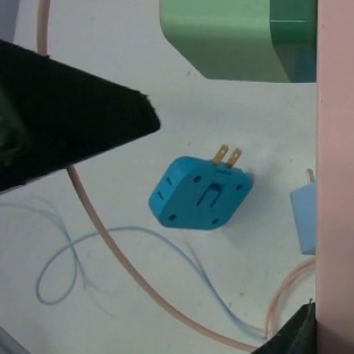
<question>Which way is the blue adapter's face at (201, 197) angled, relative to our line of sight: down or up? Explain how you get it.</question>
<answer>Normal (right, down, forward): (0.41, 0.61, -0.68)
Result: down</answer>
